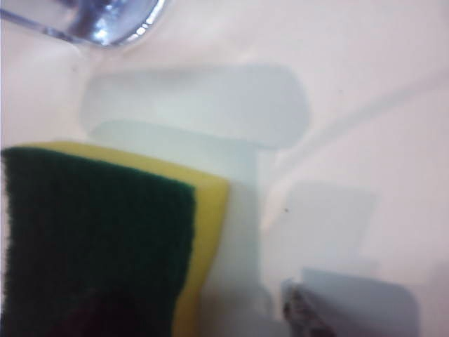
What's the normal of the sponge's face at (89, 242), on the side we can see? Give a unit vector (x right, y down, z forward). (-0.35, 0.08, -0.93)
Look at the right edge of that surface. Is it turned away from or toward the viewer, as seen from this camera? toward the viewer
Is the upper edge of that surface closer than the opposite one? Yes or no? yes
